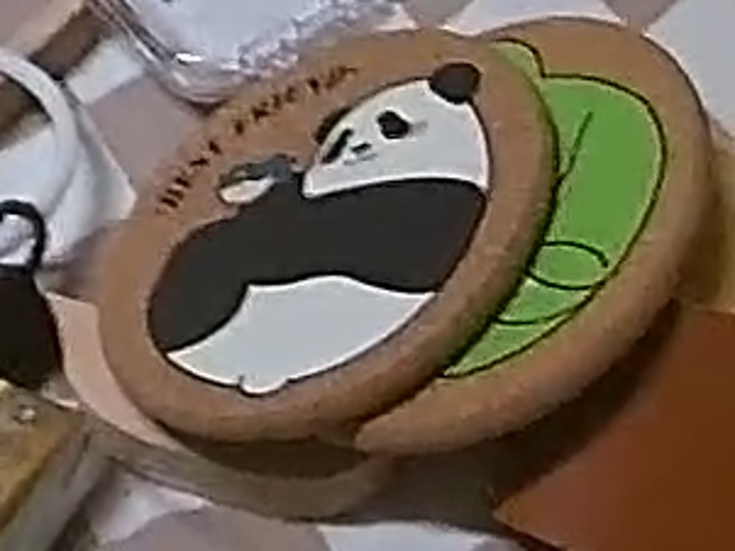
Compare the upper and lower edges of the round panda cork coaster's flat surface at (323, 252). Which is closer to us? lower
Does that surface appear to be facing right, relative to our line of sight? no
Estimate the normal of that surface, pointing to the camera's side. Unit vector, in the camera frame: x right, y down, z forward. (-0.36, -0.64, -0.68)
